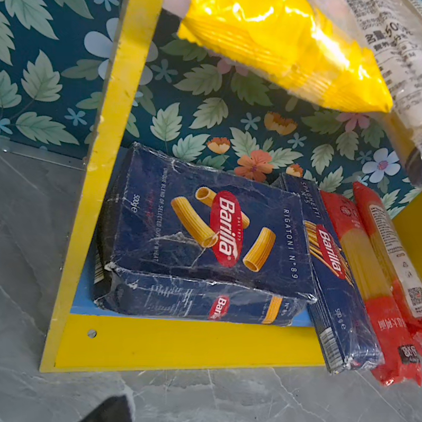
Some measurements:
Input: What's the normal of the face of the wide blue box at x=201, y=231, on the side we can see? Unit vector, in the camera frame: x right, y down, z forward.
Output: (0.36, -0.60, -0.71)
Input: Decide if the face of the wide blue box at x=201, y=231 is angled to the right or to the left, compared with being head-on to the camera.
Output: to the right
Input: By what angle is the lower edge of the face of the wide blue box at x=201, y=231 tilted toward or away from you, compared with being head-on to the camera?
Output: 37° toward me
